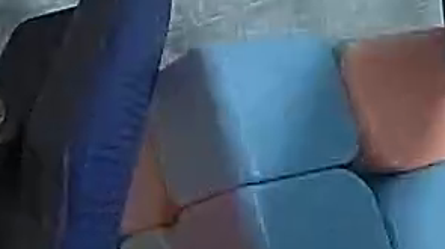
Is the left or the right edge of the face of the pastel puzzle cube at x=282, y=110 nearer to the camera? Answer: left
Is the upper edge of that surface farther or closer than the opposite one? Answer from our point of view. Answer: farther
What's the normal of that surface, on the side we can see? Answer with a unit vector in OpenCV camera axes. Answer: [0.31, -0.15, -0.94]
